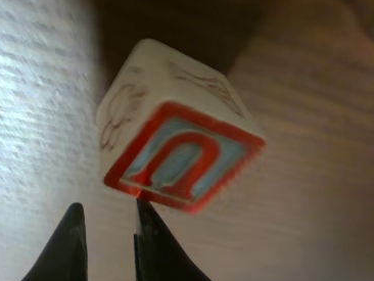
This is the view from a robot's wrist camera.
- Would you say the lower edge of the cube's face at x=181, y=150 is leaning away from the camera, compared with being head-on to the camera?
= Yes.
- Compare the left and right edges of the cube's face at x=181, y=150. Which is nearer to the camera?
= The left edge.
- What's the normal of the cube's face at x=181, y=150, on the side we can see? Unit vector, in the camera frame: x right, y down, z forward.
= [0.29, 0.57, -0.77]
